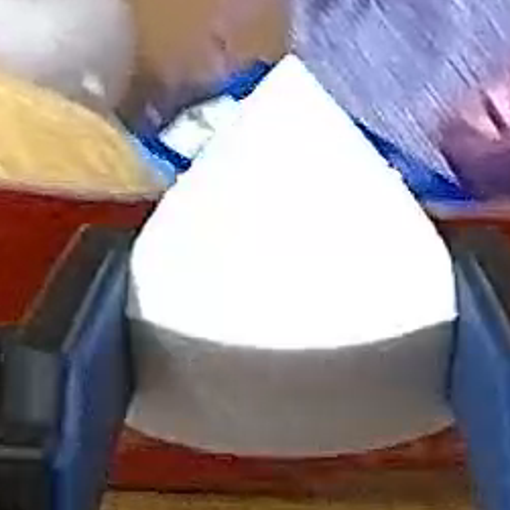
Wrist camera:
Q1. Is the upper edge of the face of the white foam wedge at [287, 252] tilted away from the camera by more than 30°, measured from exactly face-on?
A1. Yep

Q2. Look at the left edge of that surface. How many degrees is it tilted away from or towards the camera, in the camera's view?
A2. Away by 1°

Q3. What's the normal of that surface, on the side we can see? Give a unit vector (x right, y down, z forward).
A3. [-0.03, -0.75, -0.66]

